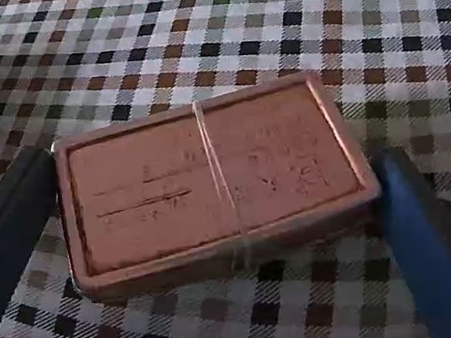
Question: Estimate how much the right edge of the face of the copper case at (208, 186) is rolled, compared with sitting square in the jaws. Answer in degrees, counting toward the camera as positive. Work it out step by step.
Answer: Normal (right, down, forward): [-0.05, -0.49, -0.87]
Line between the fingertips: [1.00, 0.00, 0.03]
Result: 4

